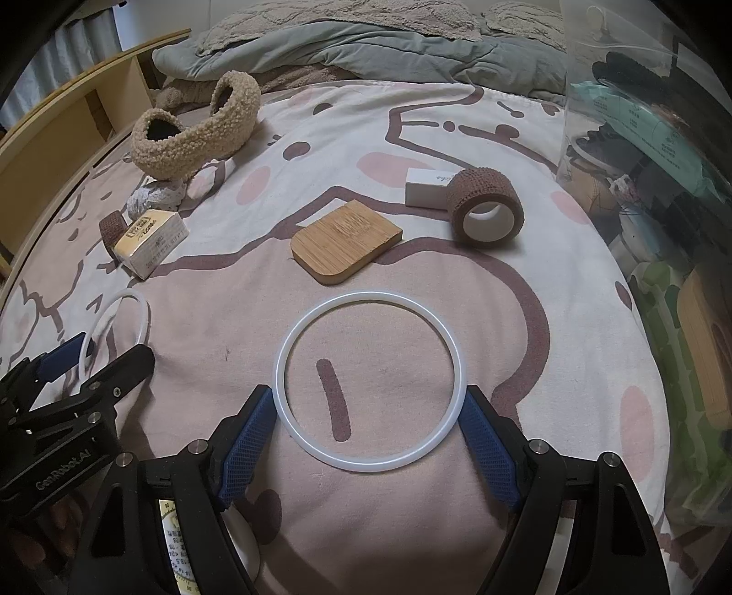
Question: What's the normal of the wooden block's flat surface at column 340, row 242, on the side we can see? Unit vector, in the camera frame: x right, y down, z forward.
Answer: (-0.05, -0.54, -0.84)

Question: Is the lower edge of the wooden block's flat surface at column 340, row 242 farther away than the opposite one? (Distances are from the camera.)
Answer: No

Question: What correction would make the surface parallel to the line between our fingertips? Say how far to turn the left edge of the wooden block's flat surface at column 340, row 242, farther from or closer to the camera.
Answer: Turn it closer to the camera by 3°

